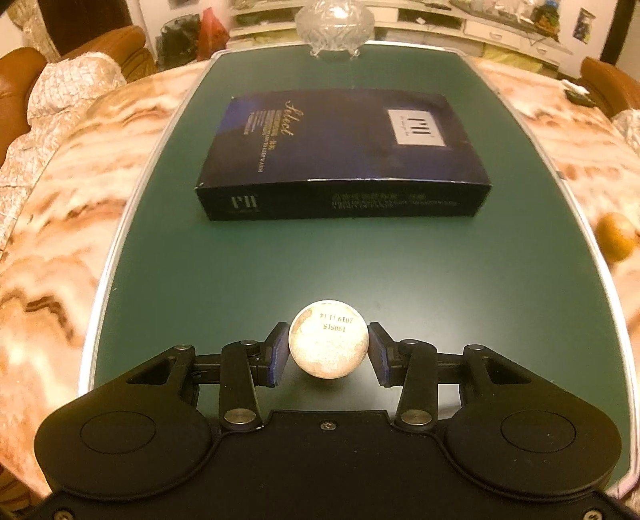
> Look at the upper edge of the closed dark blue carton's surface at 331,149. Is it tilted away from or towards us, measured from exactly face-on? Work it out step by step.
Normal (right, down, forward): (-0.04, -0.49, -0.87)
Result: Away
